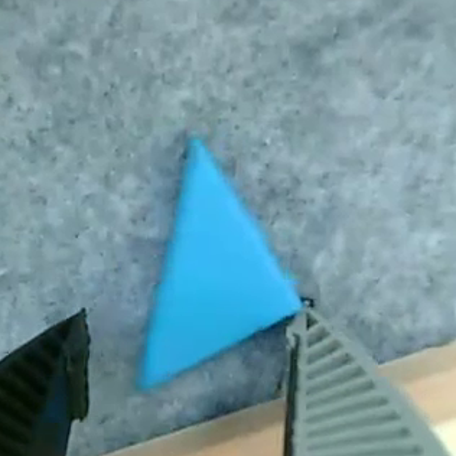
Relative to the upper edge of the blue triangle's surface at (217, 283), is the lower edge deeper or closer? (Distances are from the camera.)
deeper
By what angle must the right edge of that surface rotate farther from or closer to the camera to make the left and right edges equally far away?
turn it 2° closer to the camera
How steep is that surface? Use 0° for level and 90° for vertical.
2°
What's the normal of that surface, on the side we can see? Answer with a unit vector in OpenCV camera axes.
[0.05, 0.30, -0.95]
